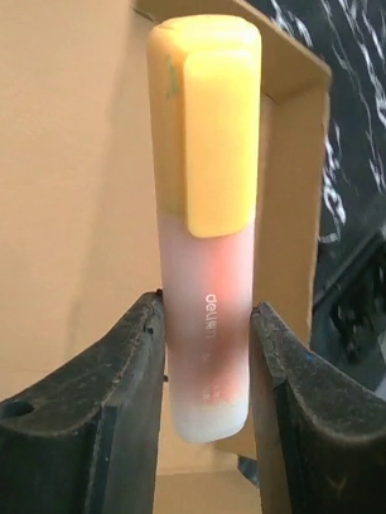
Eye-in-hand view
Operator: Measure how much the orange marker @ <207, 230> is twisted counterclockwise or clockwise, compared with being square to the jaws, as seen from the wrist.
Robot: 1° CCW.
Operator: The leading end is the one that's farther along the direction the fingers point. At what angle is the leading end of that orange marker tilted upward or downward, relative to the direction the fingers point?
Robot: 71° up.
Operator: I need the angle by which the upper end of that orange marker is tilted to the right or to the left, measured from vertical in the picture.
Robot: 1° left.
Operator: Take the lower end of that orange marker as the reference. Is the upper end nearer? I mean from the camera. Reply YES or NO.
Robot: YES
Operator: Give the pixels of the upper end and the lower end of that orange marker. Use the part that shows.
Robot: <204, 15> and <210, 441>
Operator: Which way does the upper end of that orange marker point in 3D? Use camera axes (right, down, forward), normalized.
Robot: [-0.03, -0.84, -0.54]
